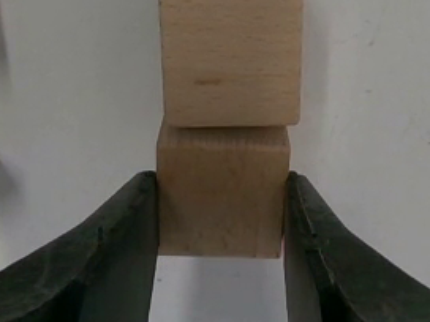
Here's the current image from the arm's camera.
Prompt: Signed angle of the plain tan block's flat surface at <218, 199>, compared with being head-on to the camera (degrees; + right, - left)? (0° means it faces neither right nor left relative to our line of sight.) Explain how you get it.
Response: Normal (right, down, forward): (-0.02, 0.44, -0.90)
Result: -1

